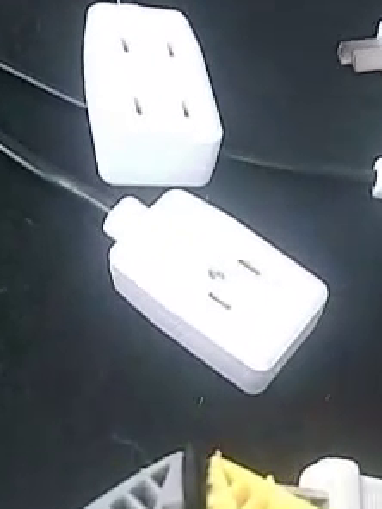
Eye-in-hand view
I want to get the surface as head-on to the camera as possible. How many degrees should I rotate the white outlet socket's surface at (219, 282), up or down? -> Turn it down by 28 degrees
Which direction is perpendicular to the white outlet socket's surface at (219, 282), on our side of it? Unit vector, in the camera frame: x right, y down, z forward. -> (0.02, -0.50, -0.87)
